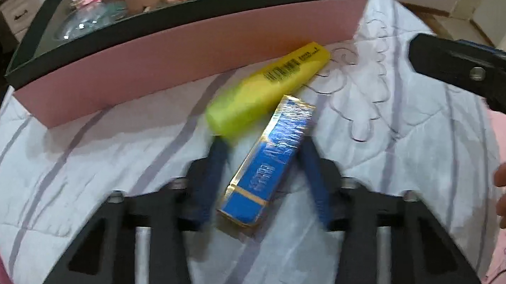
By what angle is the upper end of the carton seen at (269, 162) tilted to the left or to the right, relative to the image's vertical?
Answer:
right by 31 degrees
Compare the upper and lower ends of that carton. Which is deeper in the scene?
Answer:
upper
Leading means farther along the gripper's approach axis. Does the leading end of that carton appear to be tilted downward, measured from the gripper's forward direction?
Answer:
no
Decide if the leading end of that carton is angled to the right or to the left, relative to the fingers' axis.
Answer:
right
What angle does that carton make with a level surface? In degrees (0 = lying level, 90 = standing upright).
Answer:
1 degree
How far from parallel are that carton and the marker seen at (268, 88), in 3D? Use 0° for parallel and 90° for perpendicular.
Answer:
17 degrees
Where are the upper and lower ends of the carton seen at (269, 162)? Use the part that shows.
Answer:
(303, 101) and (231, 221)
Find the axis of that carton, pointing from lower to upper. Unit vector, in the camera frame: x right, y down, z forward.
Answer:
[0.51, -0.79, 0.34]
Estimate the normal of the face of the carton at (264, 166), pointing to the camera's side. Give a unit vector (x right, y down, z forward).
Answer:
[0.07, -0.35, -0.93]
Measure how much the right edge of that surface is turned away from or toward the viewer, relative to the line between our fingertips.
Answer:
away by 5 degrees
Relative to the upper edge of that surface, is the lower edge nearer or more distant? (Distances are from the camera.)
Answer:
nearer
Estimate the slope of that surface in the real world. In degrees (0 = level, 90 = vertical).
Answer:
3 degrees
